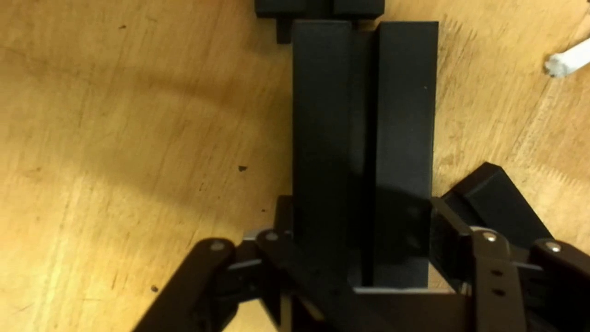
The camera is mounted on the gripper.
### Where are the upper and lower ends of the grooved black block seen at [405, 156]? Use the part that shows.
[412, 20] and [398, 288]

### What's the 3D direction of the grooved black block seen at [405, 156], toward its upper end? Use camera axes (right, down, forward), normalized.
[0.01, -0.99, -0.11]

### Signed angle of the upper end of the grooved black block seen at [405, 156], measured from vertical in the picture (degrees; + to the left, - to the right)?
-3

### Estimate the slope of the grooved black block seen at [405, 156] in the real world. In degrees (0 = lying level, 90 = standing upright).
5°

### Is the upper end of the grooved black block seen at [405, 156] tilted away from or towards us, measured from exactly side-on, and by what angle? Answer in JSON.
{"direction": "towards", "degrees": 5}

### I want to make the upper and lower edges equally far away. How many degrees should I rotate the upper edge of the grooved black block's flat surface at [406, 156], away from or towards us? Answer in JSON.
{"turn": "away", "degrees": 5}

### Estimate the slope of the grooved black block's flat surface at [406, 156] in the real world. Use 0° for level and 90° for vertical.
7°

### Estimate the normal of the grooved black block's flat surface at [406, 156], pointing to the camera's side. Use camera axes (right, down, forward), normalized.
[-0.02, 0.11, -0.99]

